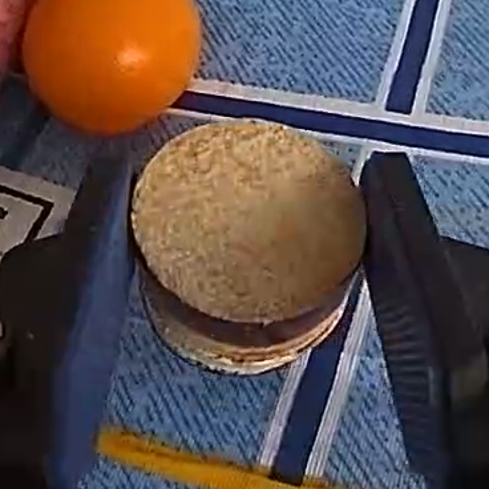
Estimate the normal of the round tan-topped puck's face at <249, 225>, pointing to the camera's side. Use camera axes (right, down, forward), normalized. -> (-0.02, -0.33, -0.94)
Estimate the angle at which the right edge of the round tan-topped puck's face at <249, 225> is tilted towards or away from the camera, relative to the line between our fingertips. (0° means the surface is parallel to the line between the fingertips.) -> towards by 2 degrees
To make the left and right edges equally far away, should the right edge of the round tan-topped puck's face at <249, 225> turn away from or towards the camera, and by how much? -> turn it away from the camera by 1 degree
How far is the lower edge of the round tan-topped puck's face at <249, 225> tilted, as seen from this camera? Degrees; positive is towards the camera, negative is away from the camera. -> 21
